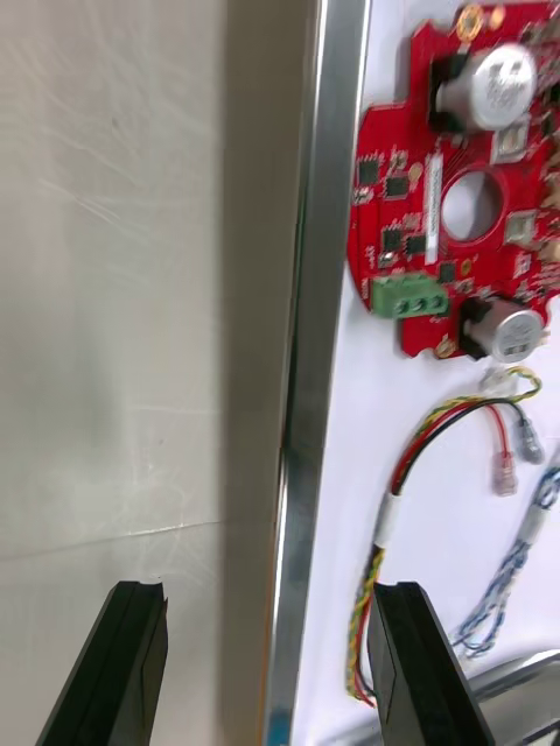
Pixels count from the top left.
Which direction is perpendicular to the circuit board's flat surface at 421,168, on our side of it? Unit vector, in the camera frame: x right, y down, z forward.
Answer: [0.26, 0.36, -0.90]
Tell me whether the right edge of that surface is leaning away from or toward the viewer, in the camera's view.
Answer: away
